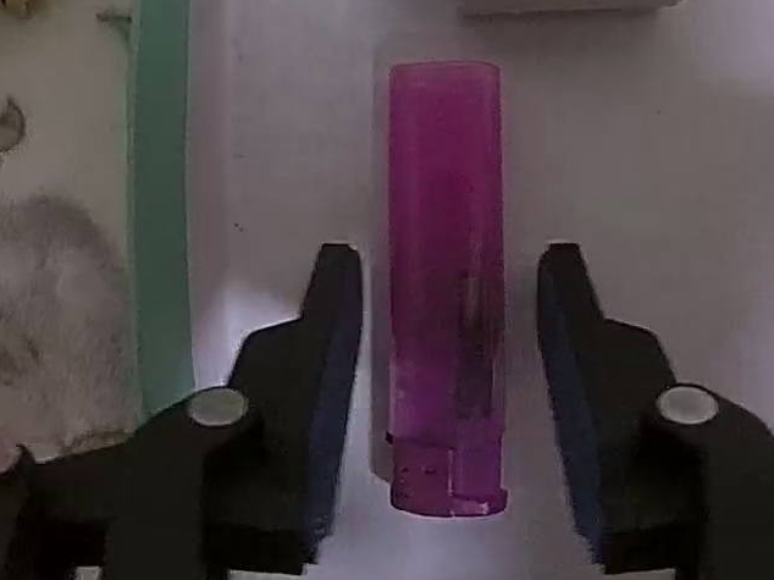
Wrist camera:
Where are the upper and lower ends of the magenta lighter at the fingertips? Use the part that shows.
(444, 60) and (445, 518)
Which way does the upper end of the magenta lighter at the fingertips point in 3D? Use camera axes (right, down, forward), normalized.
(0.01, -1.00, -0.02)
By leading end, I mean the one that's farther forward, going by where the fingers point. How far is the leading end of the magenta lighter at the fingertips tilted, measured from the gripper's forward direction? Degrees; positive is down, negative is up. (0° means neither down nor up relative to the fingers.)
-59
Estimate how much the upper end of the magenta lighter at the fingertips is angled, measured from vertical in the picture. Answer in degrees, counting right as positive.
0
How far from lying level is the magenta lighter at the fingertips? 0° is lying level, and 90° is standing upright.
3°.
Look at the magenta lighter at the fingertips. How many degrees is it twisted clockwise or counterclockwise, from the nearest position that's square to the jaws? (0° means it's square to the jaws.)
0°.
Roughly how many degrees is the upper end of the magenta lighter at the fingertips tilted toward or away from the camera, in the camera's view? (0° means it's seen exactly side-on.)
Toward the camera by 1°.
